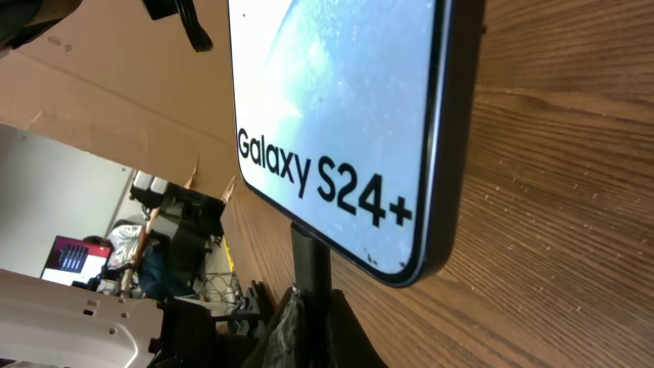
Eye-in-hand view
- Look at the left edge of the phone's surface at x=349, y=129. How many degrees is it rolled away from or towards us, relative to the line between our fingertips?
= 51° away from us
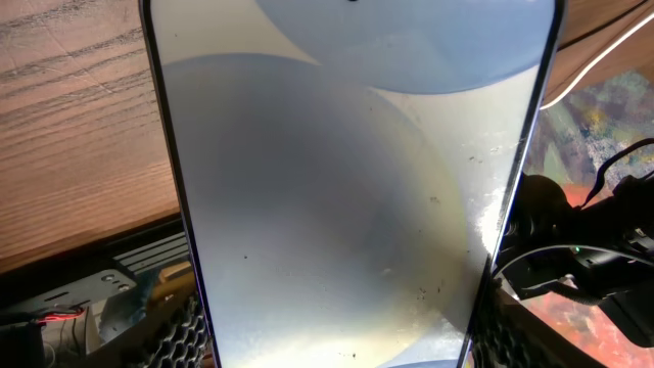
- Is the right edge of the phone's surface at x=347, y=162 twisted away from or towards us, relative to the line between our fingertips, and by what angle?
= 2° away from us
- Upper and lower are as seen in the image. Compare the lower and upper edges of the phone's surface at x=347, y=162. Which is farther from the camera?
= The lower edge
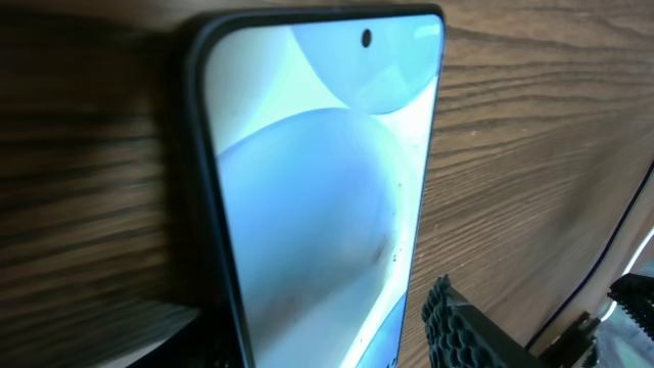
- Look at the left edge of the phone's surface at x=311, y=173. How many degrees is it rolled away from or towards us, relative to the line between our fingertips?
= 36° towards us
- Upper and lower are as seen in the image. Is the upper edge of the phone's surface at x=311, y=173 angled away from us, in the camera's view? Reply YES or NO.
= NO
